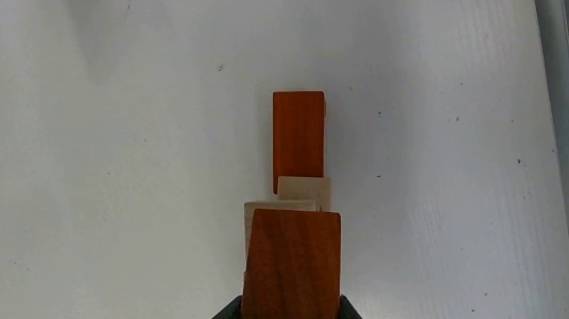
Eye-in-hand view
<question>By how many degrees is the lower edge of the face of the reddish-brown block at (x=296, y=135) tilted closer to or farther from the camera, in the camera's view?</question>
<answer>7 degrees closer to the camera</answer>
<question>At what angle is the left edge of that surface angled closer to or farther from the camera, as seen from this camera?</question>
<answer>6 degrees farther from the camera</answer>
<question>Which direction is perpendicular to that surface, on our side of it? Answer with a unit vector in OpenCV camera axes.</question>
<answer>[-0.13, -0.06, -0.99]</answer>
